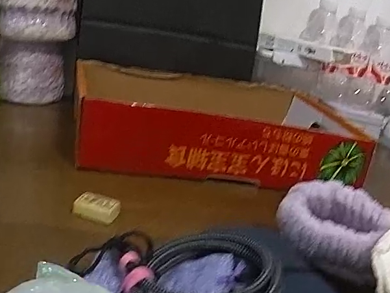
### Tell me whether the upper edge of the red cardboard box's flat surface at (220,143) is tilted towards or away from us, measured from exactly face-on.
Towards.

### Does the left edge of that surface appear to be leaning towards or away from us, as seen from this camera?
Towards.

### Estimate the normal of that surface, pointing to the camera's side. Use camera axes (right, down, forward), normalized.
x=0.22, y=0.37, z=-0.90

